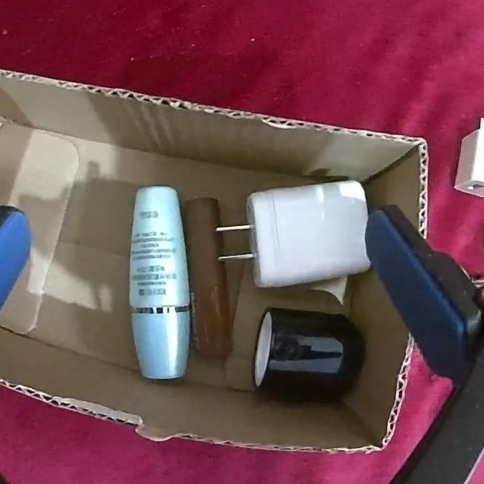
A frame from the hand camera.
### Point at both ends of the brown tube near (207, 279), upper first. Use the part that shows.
(199, 197) and (216, 360)

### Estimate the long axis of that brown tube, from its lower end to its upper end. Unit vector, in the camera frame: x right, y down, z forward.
[-0.12, -0.99, -0.01]

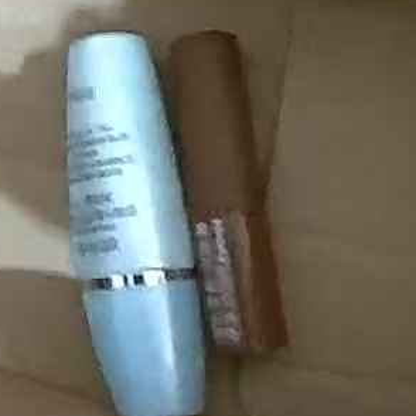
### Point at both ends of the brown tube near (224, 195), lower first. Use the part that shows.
(253, 355) and (199, 33)

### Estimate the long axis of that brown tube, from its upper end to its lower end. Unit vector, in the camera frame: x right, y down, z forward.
[0.15, 0.98, -0.11]

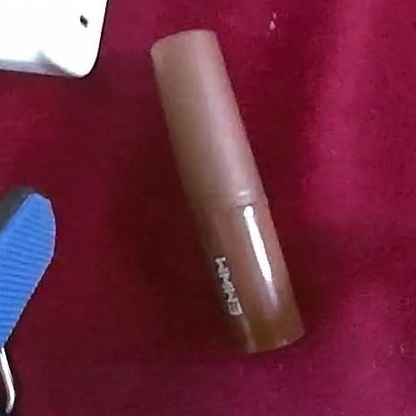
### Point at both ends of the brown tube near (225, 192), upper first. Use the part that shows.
(183, 32) and (273, 349)

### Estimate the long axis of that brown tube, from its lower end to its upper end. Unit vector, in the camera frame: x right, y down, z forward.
[-0.26, -0.97, 0.01]

